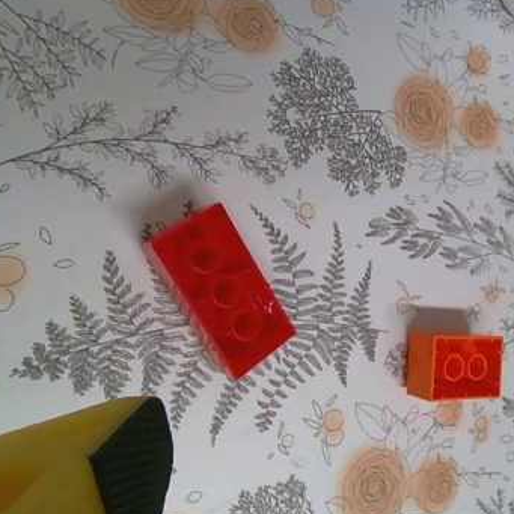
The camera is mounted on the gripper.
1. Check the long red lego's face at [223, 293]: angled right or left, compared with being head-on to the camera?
right
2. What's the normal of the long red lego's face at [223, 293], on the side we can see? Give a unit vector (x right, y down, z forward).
x=0.37, y=0.01, z=-0.93
